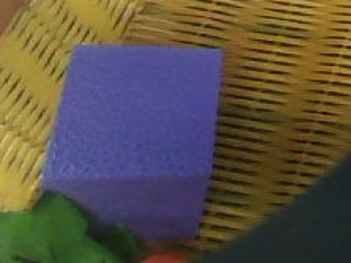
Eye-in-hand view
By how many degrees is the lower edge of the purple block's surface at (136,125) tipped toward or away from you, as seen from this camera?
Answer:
29 degrees toward
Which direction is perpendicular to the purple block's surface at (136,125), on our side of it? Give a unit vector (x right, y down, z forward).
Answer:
(0.04, -0.48, -0.87)
